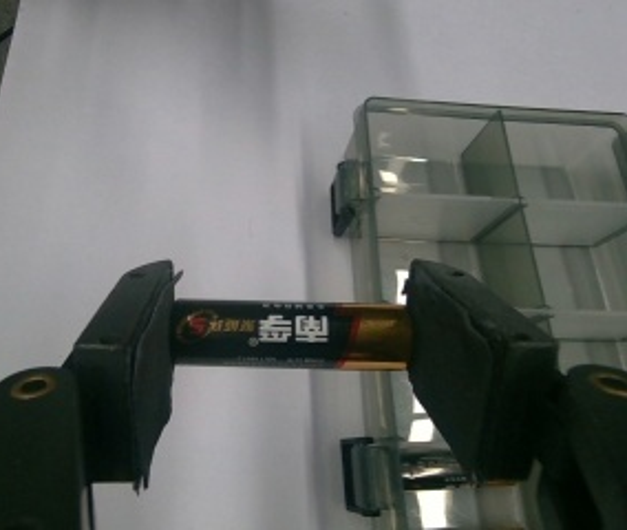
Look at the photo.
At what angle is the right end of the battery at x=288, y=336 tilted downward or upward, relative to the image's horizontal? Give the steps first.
Ends: right x=411, y=341; left x=170, y=332
Result: down by 2°

